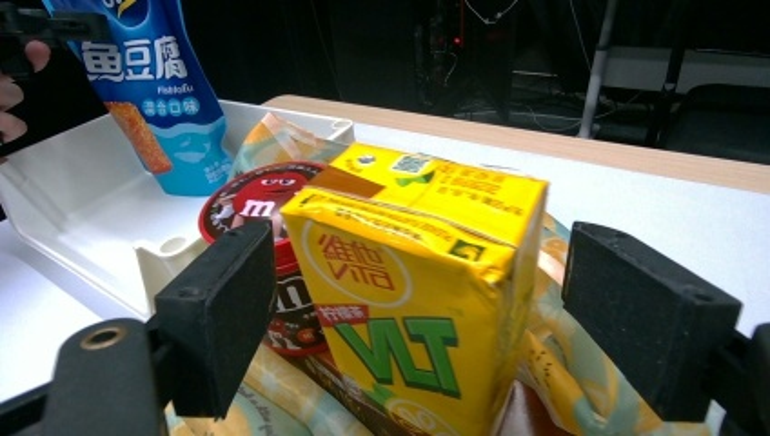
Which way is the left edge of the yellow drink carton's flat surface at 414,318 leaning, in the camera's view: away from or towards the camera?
away from the camera
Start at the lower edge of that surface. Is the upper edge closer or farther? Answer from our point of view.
closer
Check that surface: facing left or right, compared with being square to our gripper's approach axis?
left
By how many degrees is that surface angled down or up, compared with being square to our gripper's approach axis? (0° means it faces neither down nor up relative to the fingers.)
23 deg down
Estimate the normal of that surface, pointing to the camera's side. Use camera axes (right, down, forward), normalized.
[-0.51, 0.55, -0.66]
